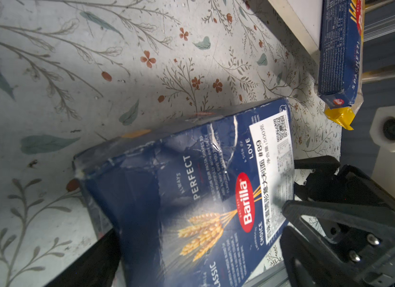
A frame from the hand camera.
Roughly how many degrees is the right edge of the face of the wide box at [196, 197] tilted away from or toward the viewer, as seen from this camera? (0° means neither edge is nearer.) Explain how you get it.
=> Normal (right, down, forward): x=0.55, y=0.03, z=-0.83
Result: 35° away
